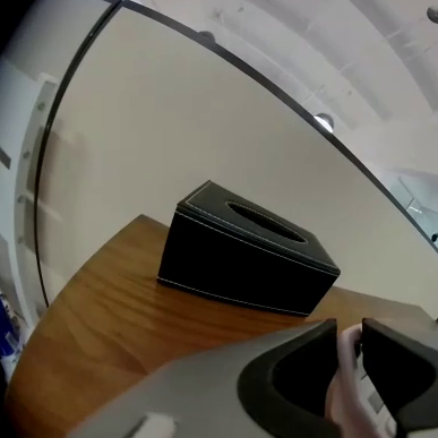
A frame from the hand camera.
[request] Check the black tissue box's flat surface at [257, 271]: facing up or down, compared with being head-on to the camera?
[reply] down
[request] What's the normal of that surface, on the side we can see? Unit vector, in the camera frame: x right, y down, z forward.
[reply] [-0.15, 0.32, -0.94]
